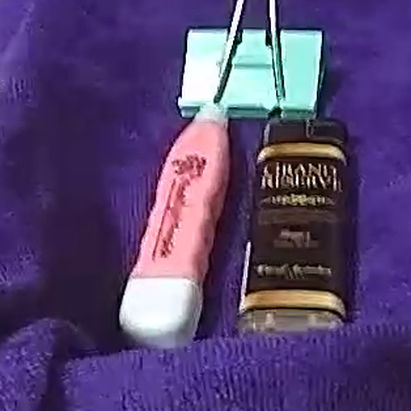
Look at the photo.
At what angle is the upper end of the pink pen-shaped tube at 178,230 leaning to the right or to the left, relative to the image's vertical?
right by 16 degrees
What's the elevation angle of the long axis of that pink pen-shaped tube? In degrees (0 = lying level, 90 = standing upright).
1 degree
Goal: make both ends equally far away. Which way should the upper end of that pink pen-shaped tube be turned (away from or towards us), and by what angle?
turn it towards us by 49 degrees
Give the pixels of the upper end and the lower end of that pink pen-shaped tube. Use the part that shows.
212,117 and 148,345
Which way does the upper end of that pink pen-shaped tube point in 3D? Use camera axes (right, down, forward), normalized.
x=0.15, y=-0.63, z=0.76
